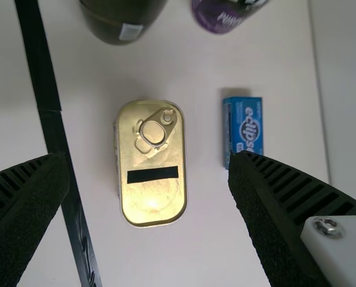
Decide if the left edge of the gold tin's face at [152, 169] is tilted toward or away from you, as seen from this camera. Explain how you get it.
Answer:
Normal (right, down, forward): [0.29, 0.04, -0.96]
Result: toward
